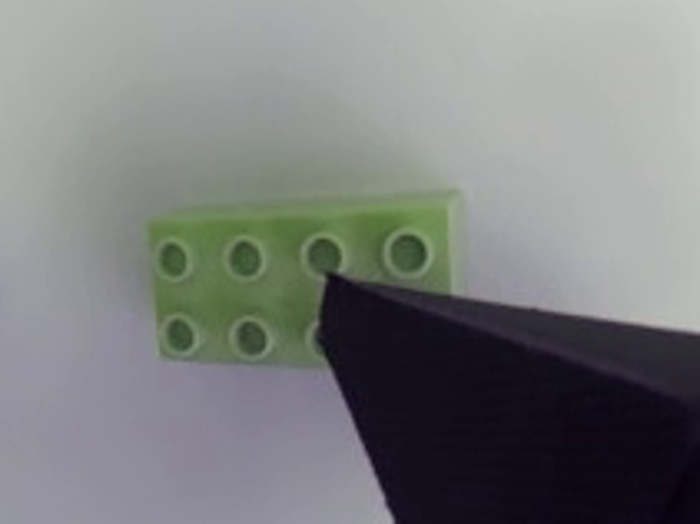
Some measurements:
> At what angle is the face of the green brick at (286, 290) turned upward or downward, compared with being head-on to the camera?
downward by 16 degrees
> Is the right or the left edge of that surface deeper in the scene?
the left edge
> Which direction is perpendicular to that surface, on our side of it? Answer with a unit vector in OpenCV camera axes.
x=-0.29, y=0.23, z=-0.93
